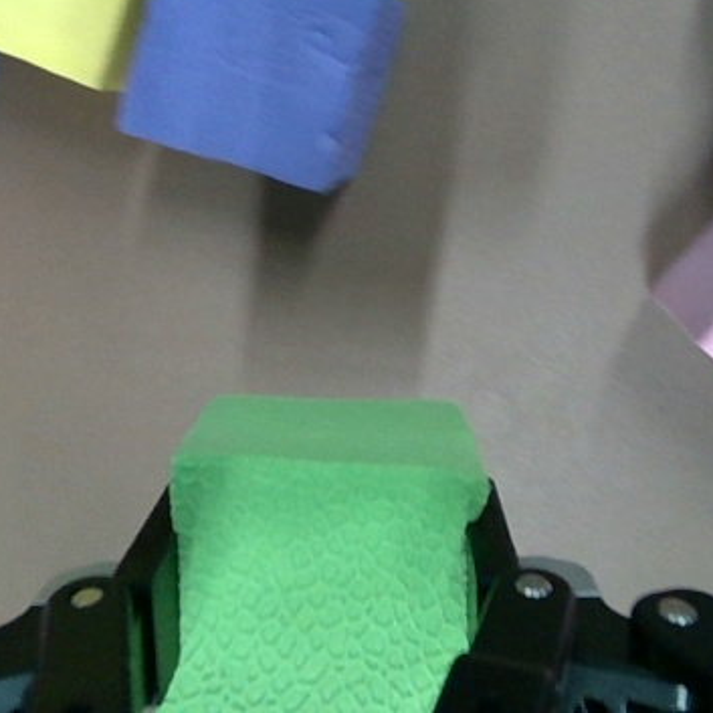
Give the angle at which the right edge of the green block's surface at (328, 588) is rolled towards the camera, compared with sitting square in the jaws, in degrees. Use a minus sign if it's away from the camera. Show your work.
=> Normal (right, down, forward): (-0.02, 0.09, -1.00)
Line between the fingertips: (1.00, -0.01, -0.03)
Result: 0
